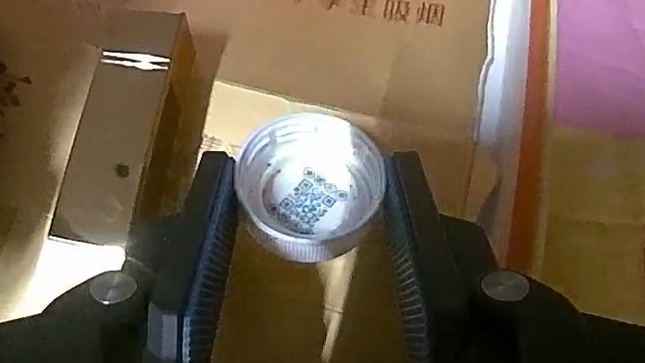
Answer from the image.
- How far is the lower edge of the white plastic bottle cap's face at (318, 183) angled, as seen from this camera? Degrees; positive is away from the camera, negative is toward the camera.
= -21
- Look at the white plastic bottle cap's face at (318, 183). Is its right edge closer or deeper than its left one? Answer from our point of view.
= Closer
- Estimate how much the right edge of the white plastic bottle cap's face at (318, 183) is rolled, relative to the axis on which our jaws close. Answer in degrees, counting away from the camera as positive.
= -10
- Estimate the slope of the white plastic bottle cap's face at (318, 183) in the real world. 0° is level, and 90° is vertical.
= 12°
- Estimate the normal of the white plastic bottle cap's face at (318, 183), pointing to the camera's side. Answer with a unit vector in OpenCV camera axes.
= (-0.15, -0.35, -0.92)
